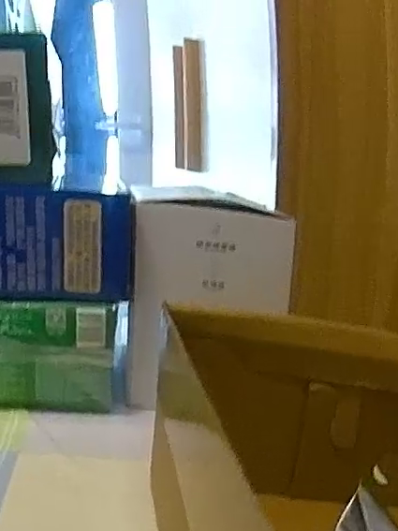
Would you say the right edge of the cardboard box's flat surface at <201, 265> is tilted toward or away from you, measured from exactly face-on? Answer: Away.
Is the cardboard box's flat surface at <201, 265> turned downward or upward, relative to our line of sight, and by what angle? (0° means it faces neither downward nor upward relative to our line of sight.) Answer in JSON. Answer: {"direction": "down", "degrees": 10}
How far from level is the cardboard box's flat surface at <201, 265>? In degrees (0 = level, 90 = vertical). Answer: 89 deg.
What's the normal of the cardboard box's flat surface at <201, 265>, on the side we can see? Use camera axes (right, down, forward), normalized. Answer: [0.17, 0.17, -0.97]
